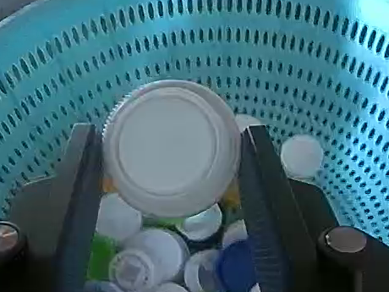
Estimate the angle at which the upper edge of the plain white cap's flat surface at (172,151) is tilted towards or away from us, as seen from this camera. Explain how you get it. Normal (right, down, forward): [0.03, -0.01, -1.00]
Result: 0°
